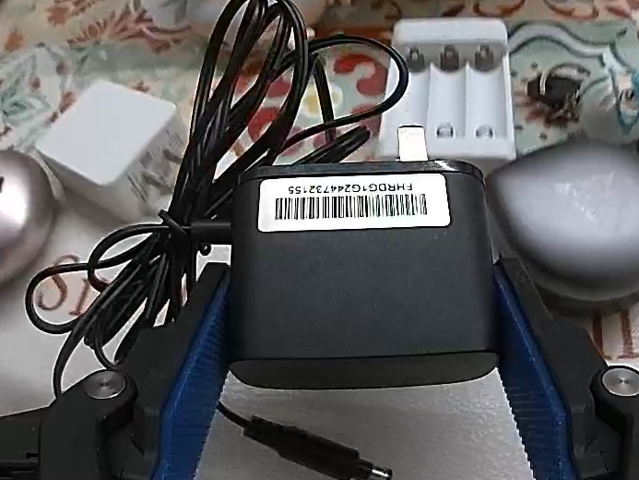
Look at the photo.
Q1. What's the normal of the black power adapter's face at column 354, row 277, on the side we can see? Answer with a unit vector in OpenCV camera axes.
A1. [-0.10, -0.37, -0.93]

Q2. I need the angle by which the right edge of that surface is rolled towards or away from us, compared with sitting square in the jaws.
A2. towards by 2°

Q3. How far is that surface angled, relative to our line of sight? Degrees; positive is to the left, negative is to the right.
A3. 3

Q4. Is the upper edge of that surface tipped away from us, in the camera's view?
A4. yes

